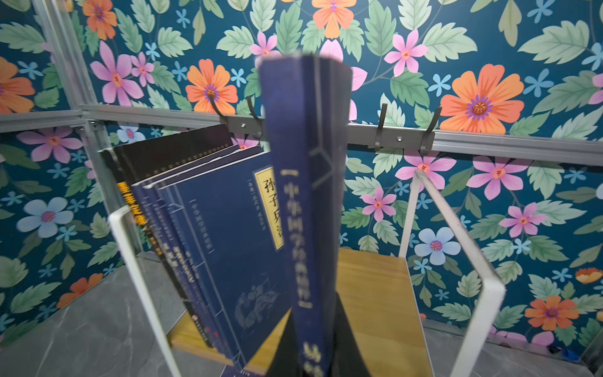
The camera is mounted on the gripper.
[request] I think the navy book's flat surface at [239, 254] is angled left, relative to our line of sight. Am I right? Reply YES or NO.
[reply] NO
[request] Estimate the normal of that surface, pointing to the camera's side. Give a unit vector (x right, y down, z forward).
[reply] x=0.79, y=0.01, z=-0.62
